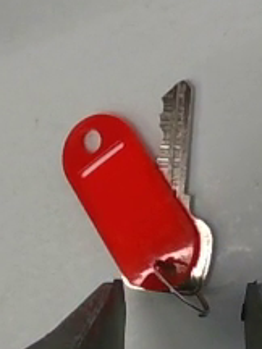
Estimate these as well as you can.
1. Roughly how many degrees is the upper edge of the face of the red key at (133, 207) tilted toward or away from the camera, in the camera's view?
Away from the camera by 3 degrees
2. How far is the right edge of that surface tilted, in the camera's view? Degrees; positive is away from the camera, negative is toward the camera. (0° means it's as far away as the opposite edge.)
-23
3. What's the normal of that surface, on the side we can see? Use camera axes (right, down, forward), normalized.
[-0.40, -0.09, -0.91]
